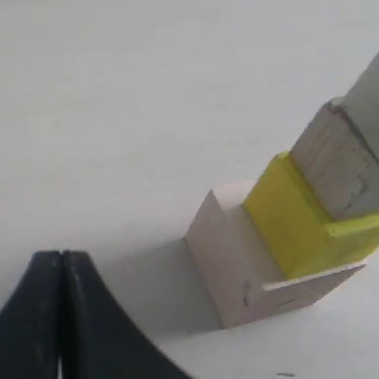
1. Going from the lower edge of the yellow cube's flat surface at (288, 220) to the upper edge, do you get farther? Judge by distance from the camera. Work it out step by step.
Normal (right, down, forward): x=-0.88, y=0.22, z=-0.42
Result: No.
